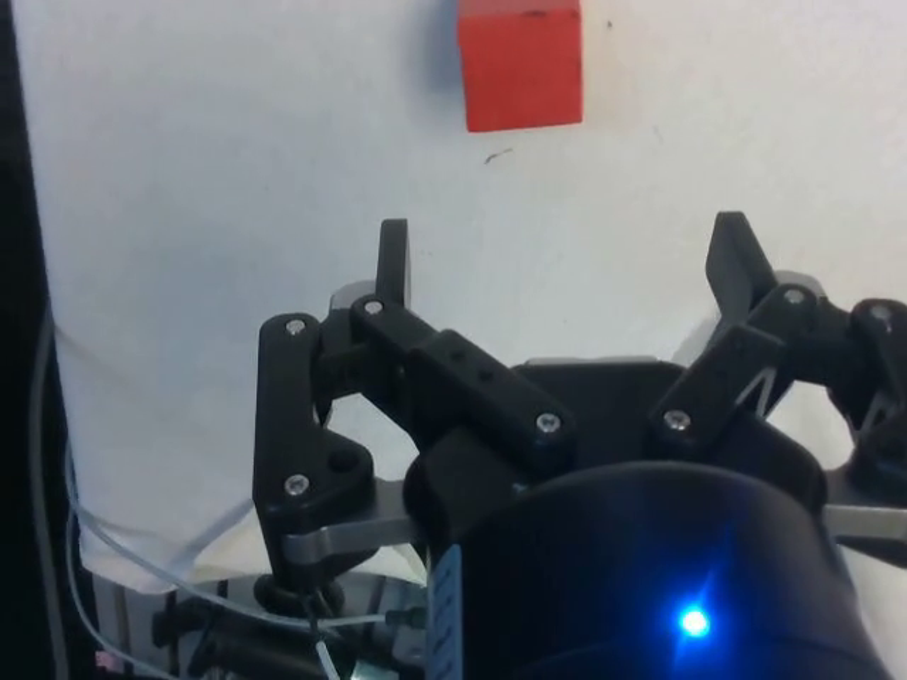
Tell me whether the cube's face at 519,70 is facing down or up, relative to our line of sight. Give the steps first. Normal (right, down, forward): (-0.07, 0.66, -0.74)
Result: Down.
